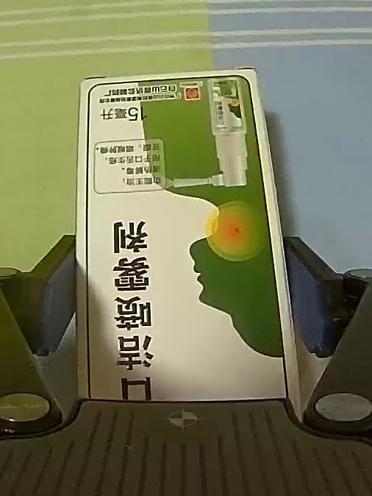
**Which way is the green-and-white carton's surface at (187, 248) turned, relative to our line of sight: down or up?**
Up.

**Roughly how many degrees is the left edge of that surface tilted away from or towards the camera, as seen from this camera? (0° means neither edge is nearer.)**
Away from the camera by 1°.

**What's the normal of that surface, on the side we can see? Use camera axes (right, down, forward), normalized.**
(-0.02, -0.29, -0.96)

